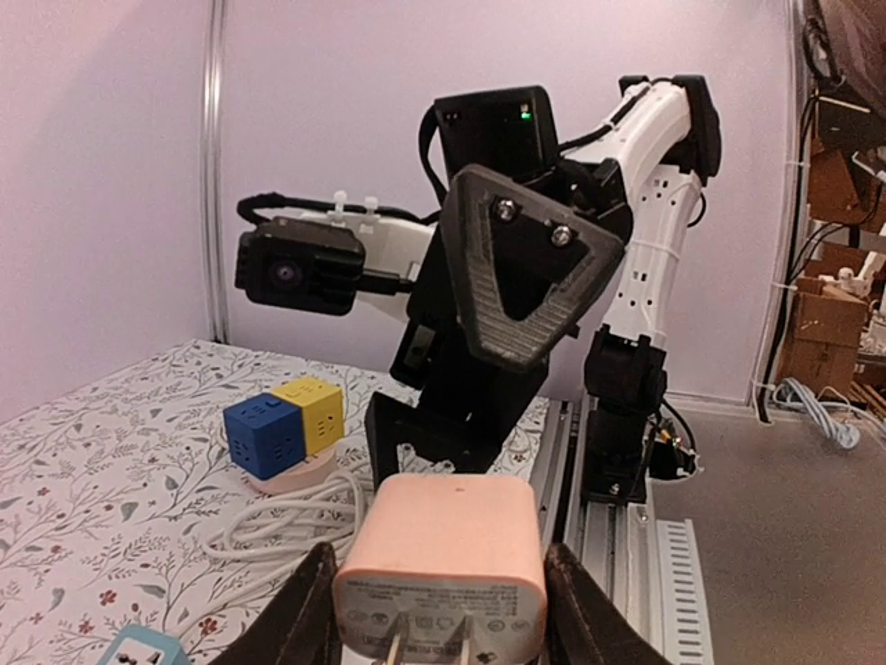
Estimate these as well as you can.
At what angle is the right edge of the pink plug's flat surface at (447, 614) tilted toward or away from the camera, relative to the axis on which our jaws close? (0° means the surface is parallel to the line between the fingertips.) Toward by 5 degrees.
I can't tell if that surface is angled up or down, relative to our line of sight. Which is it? Down.
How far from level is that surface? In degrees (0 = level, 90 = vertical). 77 degrees.
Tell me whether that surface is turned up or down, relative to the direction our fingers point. Up.
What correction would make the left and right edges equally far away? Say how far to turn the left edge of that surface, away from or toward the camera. Turn it toward the camera by 5 degrees.
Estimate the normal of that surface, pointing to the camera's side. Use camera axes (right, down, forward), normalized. x=-0.08, y=0.07, z=-0.99
